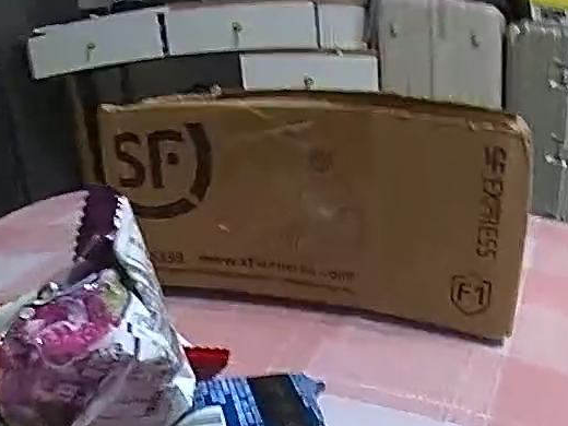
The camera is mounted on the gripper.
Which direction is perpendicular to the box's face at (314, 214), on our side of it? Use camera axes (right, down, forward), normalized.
x=-0.35, y=0.26, z=-0.90
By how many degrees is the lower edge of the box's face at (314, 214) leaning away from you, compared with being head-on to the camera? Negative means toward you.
15
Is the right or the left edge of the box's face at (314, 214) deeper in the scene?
Left
